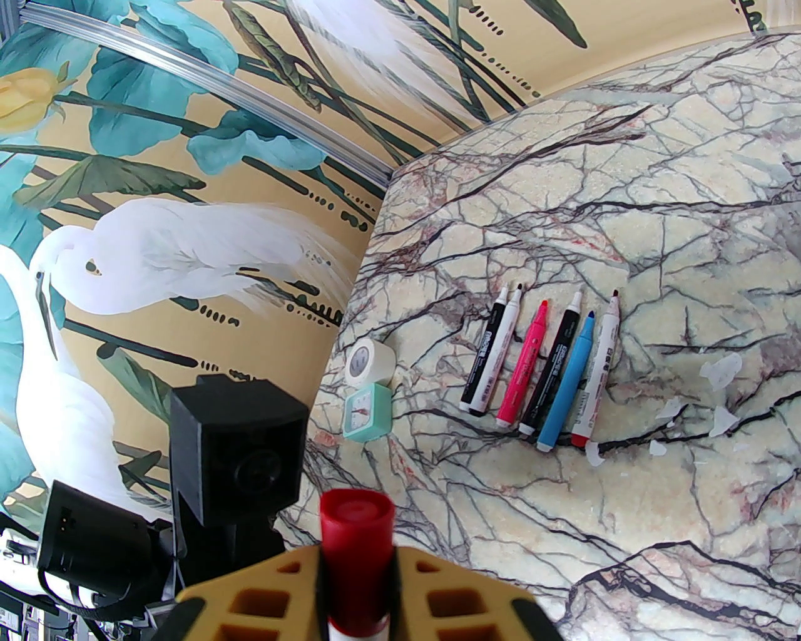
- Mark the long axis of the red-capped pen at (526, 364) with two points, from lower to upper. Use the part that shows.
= (502, 427) and (546, 300)
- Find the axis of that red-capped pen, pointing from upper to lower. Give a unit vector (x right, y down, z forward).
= x=-0.37, y=0.92, z=-0.15
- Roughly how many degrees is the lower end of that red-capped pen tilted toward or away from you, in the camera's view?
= 10 deg toward
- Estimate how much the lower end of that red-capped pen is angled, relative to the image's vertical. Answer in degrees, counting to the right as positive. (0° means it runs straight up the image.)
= -19
